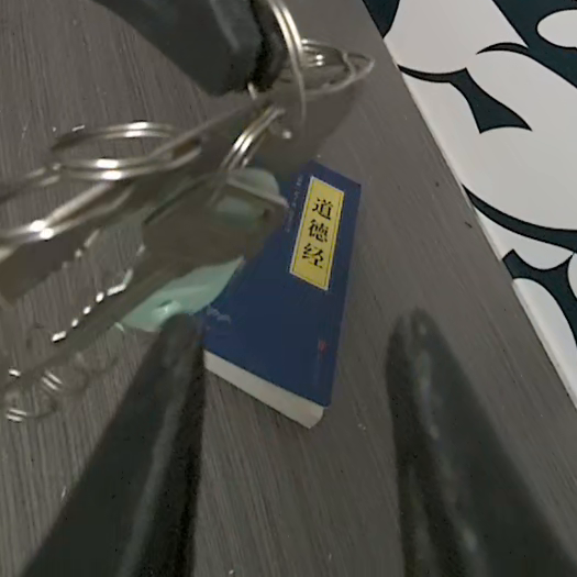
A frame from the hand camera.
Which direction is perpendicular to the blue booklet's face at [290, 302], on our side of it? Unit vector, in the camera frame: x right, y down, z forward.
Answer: [0.40, -0.53, -0.75]
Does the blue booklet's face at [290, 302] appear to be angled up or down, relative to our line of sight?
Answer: up
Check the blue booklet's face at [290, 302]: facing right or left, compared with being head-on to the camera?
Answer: right
